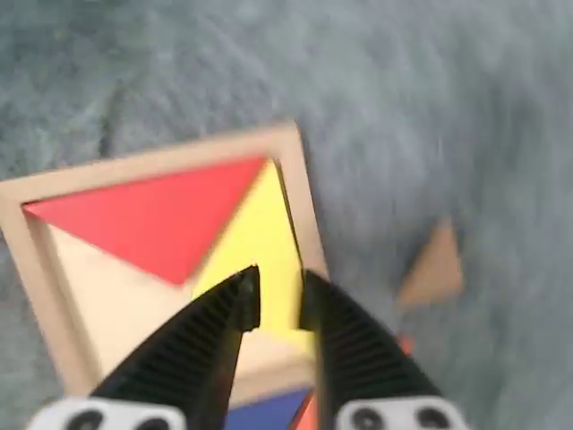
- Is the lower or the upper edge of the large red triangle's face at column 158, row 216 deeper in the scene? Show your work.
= Normal (right, down, forward): [0.13, 0.17, -0.98]
Result: Lower
